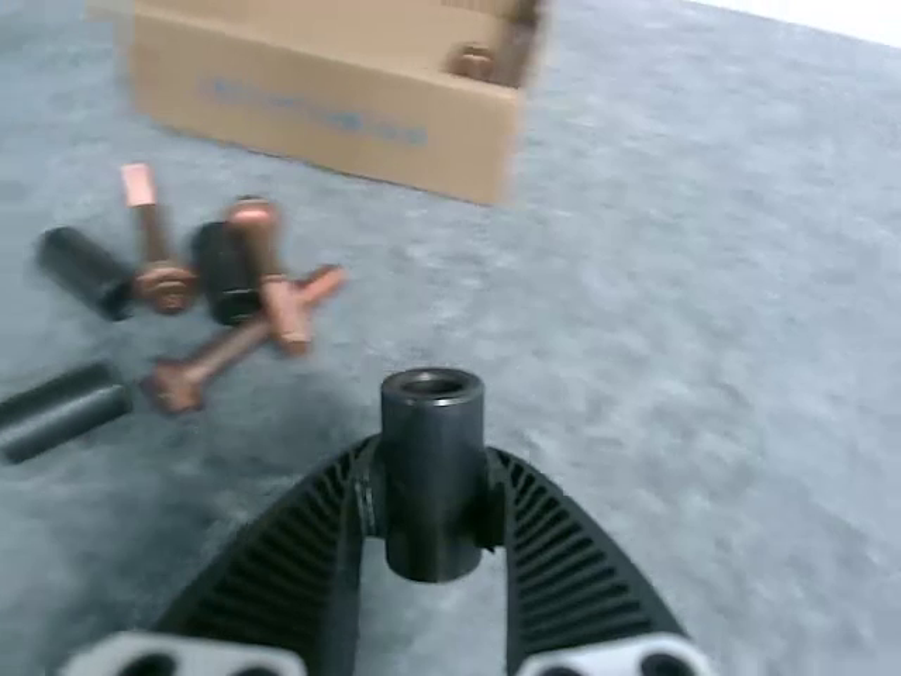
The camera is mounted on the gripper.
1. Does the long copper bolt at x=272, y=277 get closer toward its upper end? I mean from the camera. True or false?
false
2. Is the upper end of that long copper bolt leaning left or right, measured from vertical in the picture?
left
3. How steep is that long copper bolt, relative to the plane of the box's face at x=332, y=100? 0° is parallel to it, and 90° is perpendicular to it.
56°
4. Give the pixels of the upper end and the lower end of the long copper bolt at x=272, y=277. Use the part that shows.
x=247, y=196 and x=296, y=355
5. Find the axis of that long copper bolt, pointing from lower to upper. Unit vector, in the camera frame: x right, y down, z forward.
[-0.36, -0.70, 0.62]
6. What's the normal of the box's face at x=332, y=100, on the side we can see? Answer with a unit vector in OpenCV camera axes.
[-0.21, 0.81, -0.55]
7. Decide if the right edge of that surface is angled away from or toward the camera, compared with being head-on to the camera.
toward
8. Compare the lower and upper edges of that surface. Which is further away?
lower
